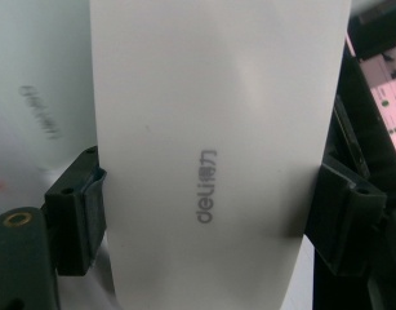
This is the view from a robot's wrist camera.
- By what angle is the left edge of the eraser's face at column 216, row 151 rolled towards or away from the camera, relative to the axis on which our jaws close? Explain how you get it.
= Normal (right, down, forward): x=0.02, y=0.27, z=-0.96
Line between the fingertips: x=1.00, y=0.01, z=0.08
Result: Away from the camera by 3 degrees.
